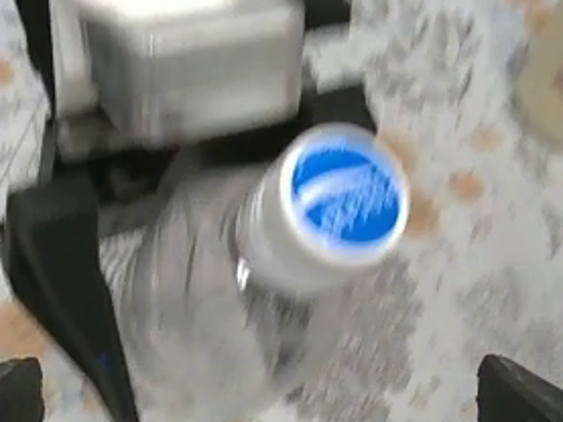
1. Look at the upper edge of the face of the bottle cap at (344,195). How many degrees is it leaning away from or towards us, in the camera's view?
17° away
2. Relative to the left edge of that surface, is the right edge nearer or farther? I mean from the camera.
Farther
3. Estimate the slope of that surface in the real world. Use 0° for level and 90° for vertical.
13°
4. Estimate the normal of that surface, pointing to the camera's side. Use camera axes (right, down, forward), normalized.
(0.21, -0.26, -0.94)
